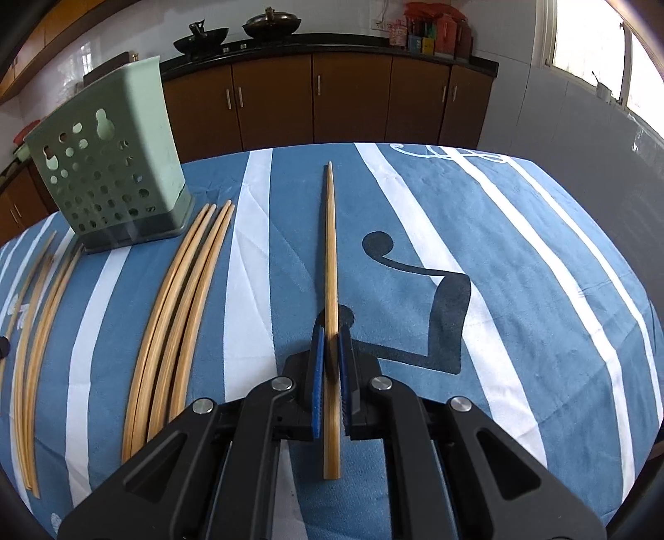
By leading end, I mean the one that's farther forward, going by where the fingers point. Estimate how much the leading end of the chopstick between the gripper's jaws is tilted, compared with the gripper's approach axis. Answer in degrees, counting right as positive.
-1
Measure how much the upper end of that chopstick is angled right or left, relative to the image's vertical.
0 deg
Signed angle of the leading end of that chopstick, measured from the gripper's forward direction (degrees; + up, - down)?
35
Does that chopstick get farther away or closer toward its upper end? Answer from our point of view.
farther away
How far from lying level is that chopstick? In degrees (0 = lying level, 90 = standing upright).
0 deg
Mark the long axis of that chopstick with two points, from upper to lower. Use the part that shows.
column 330, row 161 and column 333, row 479
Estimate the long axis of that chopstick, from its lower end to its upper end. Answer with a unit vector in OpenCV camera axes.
(-0.01, -0.76, 0.64)
